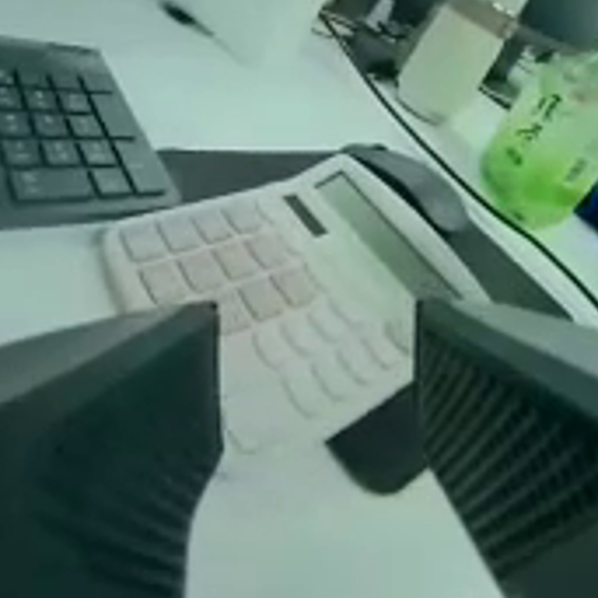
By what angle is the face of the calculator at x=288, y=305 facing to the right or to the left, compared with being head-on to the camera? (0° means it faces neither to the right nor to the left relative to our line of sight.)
right by 22°
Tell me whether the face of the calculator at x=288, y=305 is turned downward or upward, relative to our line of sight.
up
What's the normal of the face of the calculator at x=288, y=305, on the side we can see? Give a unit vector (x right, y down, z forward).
[0.34, -0.53, -0.78]
